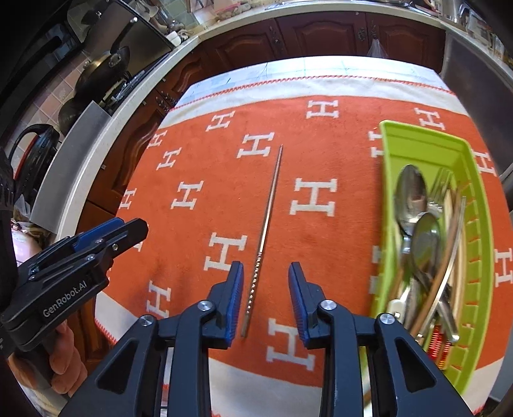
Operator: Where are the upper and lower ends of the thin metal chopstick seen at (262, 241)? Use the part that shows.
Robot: (282, 144) and (243, 337)
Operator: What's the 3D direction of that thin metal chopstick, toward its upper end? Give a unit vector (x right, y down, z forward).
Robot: (0.20, -0.91, 0.36)
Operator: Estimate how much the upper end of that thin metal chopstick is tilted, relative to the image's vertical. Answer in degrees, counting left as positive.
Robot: -11
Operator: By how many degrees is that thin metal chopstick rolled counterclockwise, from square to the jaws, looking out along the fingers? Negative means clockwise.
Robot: -13
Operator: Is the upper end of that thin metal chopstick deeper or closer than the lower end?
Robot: Deeper
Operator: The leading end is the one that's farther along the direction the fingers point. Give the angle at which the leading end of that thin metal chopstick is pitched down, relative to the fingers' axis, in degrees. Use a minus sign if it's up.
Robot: -56
